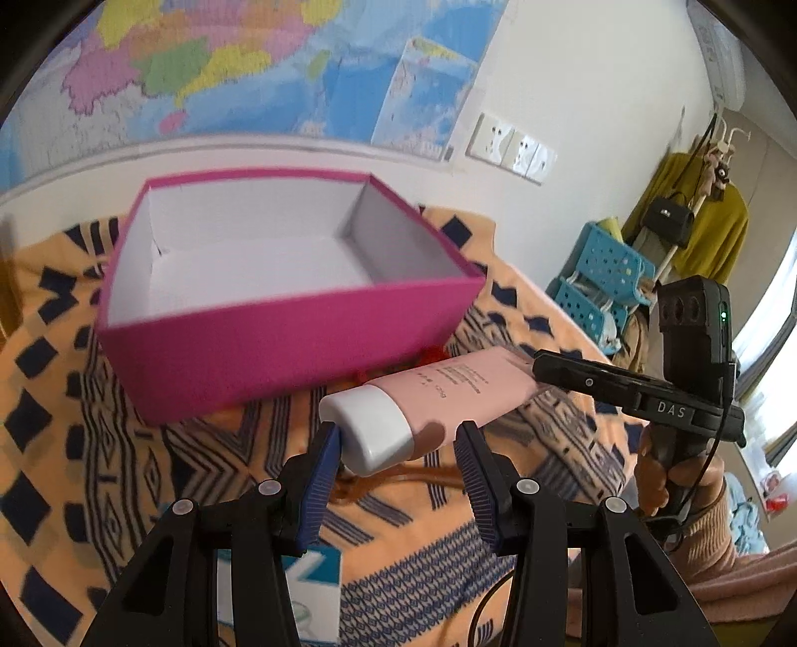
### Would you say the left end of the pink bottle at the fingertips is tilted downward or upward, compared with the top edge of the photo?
Down

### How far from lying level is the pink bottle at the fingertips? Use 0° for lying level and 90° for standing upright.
4 degrees

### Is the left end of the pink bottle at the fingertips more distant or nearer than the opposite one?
Nearer

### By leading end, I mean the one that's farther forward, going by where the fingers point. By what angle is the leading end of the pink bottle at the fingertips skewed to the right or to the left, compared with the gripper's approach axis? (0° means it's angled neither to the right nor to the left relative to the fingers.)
51 degrees right

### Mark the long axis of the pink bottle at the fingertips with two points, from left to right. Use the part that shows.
(329, 445) and (531, 362)

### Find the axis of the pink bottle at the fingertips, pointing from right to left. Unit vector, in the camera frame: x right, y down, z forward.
[-0.77, 0.12, -0.63]

